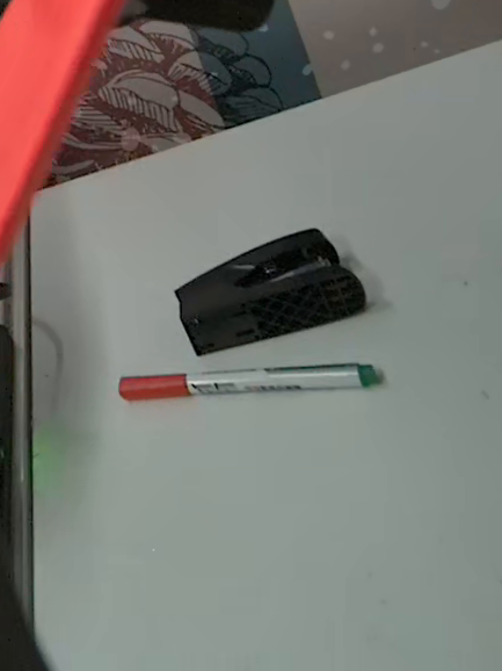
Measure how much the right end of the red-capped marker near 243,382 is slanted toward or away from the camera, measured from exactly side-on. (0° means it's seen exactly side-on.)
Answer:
11 degrees toward the camera.
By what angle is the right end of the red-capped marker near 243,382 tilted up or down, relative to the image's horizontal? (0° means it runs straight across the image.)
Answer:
3 degrees up.
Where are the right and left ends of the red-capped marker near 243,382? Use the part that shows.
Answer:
382,374 and 118,389
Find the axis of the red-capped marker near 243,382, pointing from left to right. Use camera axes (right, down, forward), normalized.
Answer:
[0.97, -0.16, -0.17]
